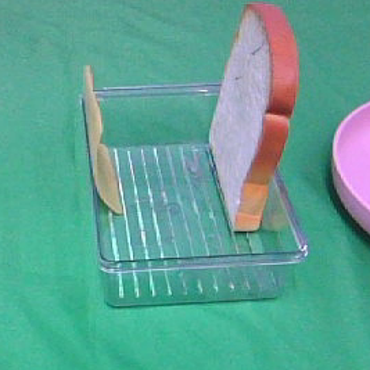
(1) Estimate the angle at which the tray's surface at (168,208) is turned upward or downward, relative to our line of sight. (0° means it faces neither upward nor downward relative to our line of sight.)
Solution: up by 47°
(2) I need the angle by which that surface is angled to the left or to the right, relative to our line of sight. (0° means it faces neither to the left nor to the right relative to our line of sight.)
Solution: right by 7°
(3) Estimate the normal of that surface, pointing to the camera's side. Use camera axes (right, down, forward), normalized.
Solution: x=0.10, y=-0.76, z=-0.65
